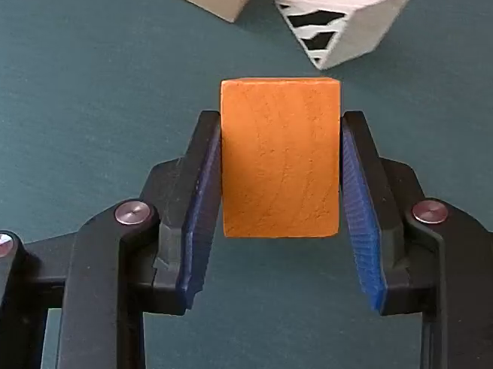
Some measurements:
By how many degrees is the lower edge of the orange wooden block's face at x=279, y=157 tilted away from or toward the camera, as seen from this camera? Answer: away by 12°
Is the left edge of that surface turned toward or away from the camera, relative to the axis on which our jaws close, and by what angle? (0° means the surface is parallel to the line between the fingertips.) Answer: away by 3°
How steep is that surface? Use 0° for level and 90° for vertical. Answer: 39°
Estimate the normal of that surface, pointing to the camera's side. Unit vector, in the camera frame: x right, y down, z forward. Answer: x=-0.13, y=0.27, z=-0.95
